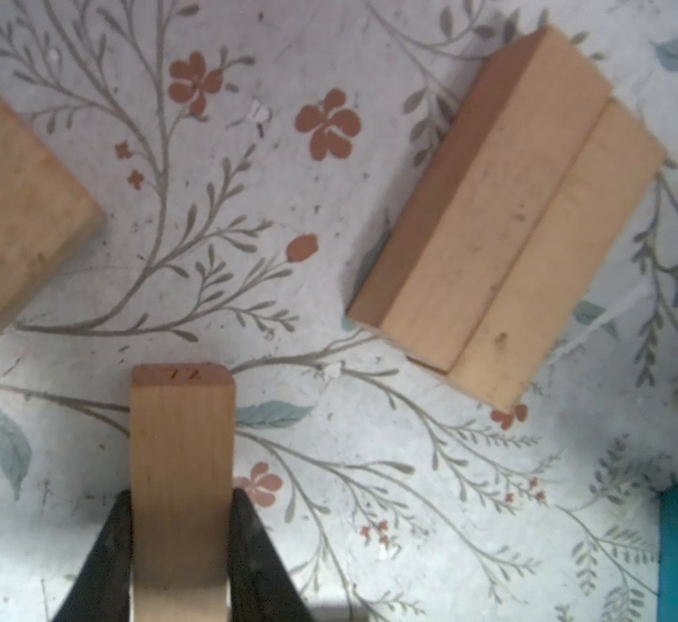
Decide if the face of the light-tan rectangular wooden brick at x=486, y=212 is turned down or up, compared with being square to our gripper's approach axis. up
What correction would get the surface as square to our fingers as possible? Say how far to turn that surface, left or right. turn it 8° left
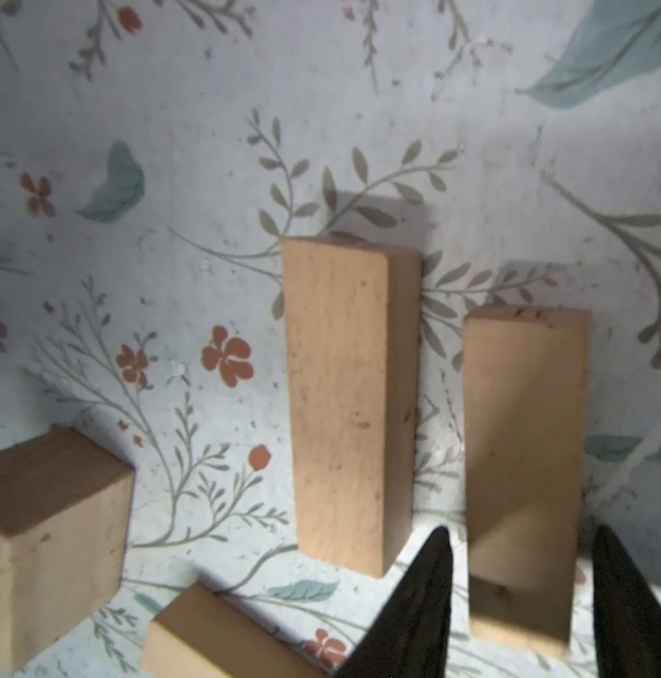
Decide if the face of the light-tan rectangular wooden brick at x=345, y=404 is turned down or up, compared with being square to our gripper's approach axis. up
